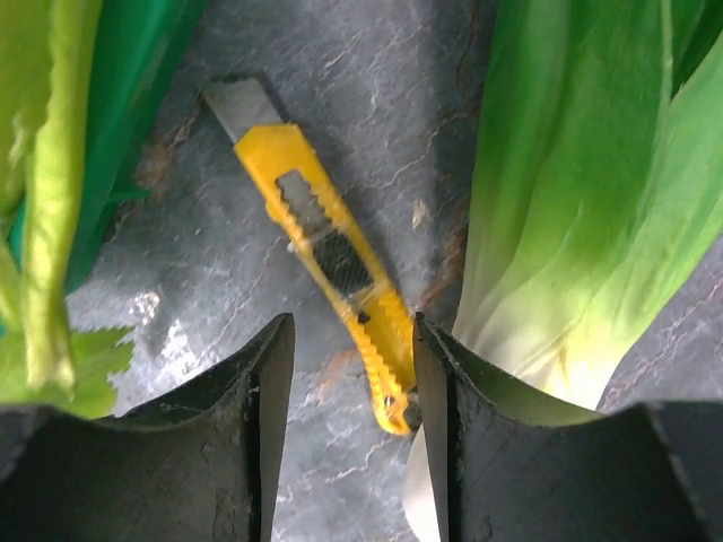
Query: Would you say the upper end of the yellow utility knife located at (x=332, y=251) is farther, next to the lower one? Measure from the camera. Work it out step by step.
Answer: Ends: upper (x=229, y=72); lower (x=429, y=421)
Axis, lower to upper (right, down, forward): [-0.48, -0.85, -0.23]
Result: no
